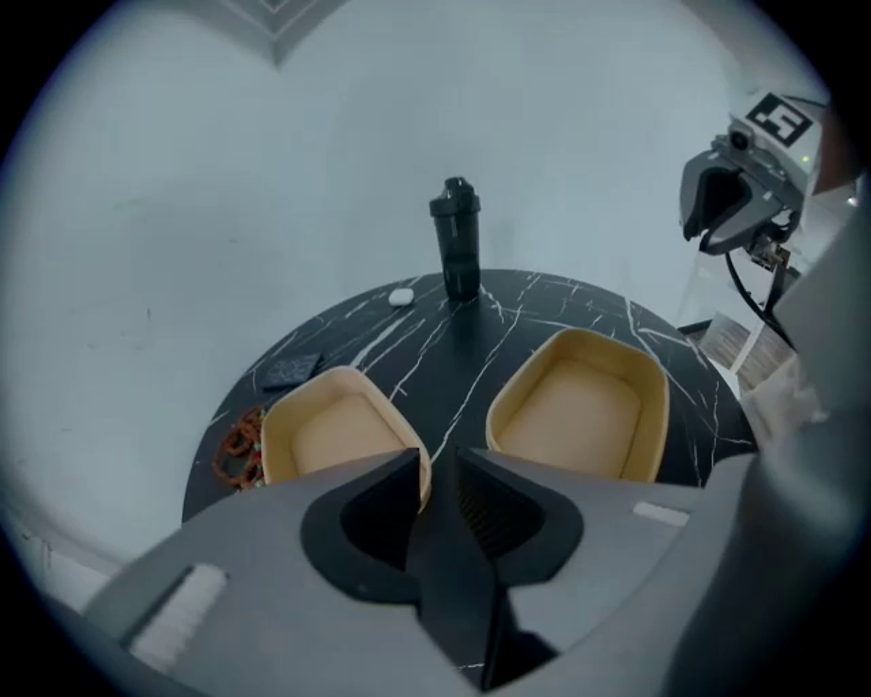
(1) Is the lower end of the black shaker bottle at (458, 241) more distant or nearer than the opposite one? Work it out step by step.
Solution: Ends: lower (463, 301); upper (451, 177)
Axis, upper to lower (right, down, forward): [0.15, 0.74, 0.66]
Result: more distant
